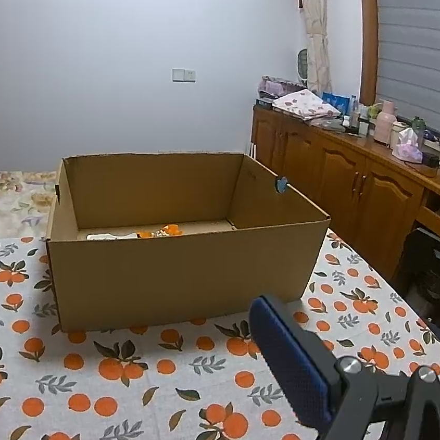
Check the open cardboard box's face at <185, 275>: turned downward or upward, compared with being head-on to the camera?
downward
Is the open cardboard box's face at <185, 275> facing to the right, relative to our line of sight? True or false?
true
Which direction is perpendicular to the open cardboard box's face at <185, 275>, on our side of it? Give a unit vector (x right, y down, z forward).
(0.37, 0.53, -0.76)
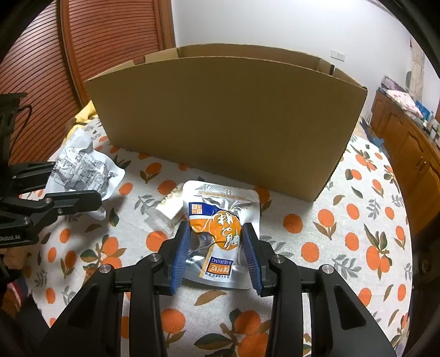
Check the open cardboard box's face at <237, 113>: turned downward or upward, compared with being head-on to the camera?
downward
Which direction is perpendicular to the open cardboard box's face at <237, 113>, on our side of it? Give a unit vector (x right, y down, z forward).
(-0.38, 0.73, -0.57)
